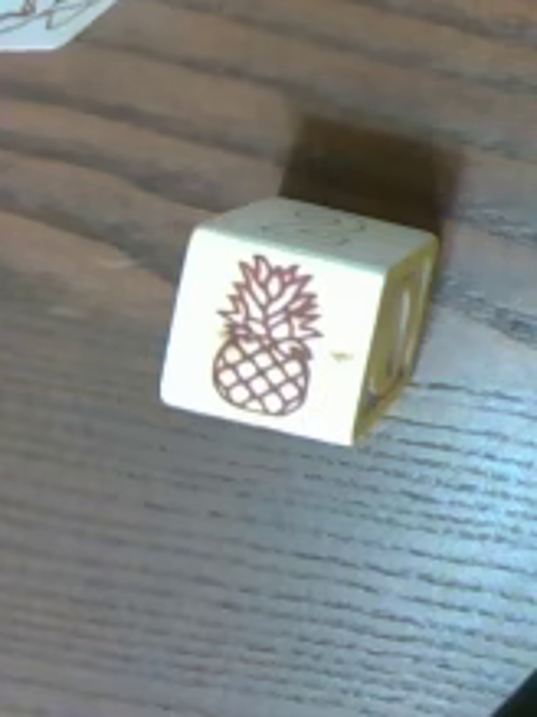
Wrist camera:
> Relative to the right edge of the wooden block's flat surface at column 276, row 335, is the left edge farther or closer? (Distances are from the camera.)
Farther.
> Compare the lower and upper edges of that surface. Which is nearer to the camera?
Upper.
